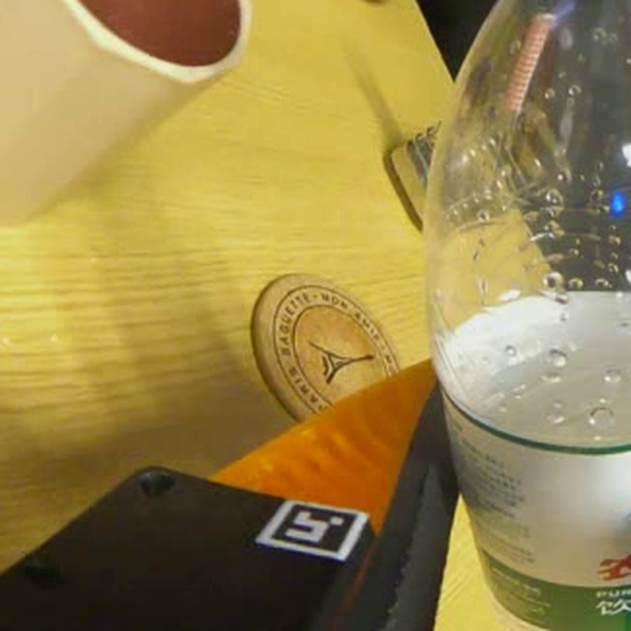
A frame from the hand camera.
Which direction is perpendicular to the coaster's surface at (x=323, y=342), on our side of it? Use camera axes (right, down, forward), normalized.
x=0.63, y=-0.43, z=-0.64

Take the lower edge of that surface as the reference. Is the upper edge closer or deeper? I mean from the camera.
Deeper.

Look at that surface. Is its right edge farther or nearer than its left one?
Farther.

